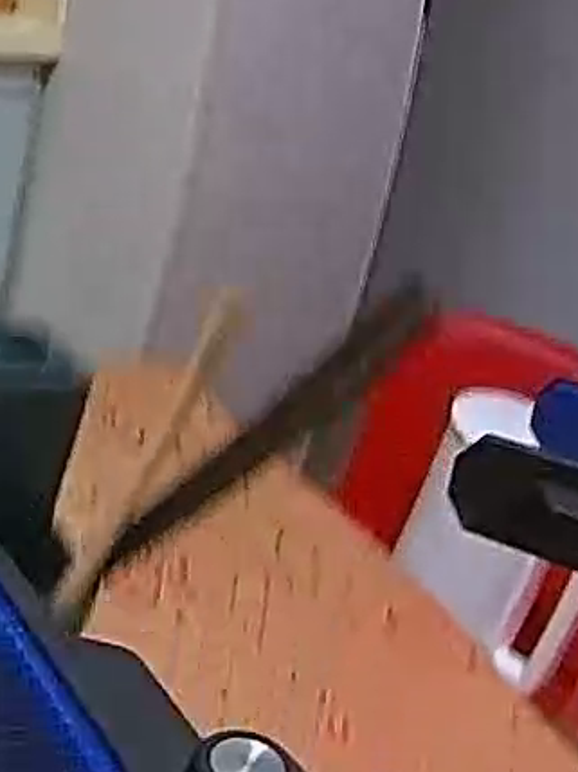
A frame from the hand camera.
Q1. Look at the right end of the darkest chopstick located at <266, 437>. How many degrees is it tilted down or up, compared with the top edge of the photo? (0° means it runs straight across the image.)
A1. 39 degrees up

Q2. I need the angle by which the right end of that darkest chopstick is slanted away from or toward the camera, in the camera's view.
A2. 5 degrees toward

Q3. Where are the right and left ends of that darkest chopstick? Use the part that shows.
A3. <429, 296> and <91, 566>

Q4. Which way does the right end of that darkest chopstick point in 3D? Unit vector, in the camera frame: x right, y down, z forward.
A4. x=0.80, y=-0.60, z=-0.05

